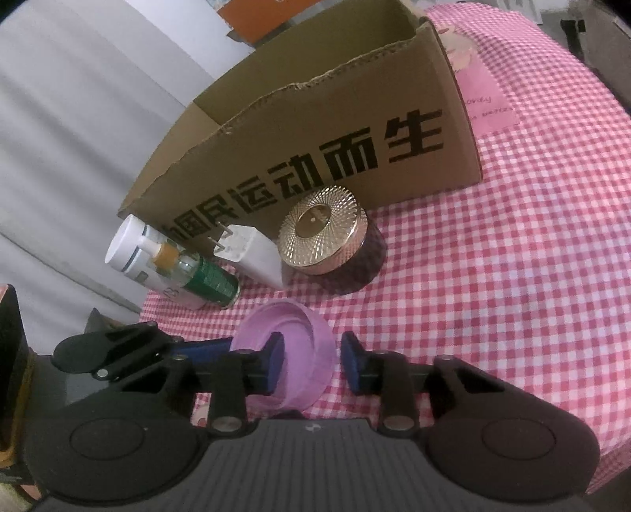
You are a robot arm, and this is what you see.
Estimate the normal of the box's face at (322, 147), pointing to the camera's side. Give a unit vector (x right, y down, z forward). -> (-0.10, 0.88, -0.47)
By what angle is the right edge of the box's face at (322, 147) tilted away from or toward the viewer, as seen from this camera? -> Toward by 7 degrees
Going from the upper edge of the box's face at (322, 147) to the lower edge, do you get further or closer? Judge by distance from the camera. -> Further
